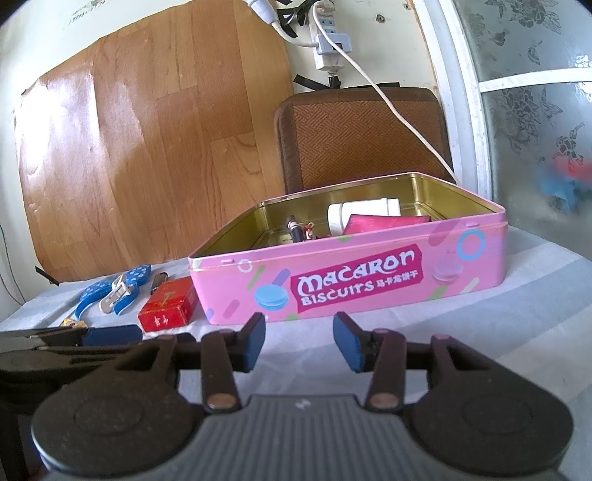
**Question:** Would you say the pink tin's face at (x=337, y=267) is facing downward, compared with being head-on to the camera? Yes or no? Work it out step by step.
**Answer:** Normal (right, down, forward): (-0.13, 0.32, -0.94)
Result: yes

